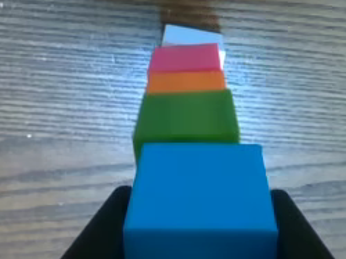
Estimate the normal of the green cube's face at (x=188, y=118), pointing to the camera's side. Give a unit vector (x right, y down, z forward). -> [-0.08, -0.81, -0.58]
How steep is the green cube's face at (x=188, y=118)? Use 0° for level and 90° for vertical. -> 80°
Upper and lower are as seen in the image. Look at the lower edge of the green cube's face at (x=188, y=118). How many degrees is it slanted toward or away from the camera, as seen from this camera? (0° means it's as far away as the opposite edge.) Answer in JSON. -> {"direction": "toward", "degrees": 56}
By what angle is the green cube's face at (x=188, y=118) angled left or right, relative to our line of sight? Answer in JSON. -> {"direction": "left", "degrees": 6}
